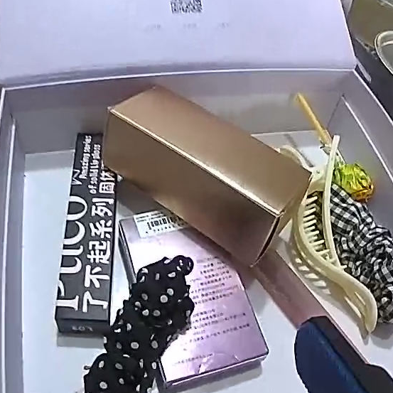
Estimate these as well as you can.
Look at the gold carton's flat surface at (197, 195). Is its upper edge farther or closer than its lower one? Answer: closer
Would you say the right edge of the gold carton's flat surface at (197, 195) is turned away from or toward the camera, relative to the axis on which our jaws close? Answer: toward the camera
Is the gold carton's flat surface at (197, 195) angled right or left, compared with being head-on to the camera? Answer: left
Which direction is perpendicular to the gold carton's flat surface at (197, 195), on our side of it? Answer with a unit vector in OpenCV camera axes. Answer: [-0.54, 0.44, -0.71]
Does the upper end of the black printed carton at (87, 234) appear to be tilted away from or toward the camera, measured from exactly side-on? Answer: away from the camera
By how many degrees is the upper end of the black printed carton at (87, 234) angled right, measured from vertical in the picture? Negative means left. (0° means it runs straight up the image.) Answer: 3
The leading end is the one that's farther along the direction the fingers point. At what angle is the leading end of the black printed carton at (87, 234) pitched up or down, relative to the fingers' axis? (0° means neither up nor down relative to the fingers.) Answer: 38 degrees up
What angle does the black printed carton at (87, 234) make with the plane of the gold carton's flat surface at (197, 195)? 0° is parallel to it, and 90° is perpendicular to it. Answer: 46 degrees
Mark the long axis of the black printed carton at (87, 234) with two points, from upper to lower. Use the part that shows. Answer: (93, 132) and (83, 335)
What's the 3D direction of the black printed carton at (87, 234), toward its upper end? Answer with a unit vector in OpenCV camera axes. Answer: [-0.10, -0.81, 0.58]
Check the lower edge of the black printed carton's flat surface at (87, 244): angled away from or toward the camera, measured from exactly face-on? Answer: toward the camera
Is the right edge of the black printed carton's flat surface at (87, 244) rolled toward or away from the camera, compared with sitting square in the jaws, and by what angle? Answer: 2 degrees toward the camera
